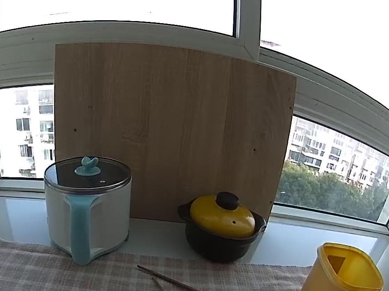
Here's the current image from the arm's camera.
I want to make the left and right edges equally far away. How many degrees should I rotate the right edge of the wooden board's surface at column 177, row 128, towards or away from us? turn it 7 degrees towards us
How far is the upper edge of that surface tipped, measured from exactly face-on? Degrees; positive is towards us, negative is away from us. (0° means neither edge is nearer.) 7
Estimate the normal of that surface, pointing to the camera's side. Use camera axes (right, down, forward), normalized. [0.18, 0.19, -0.97]
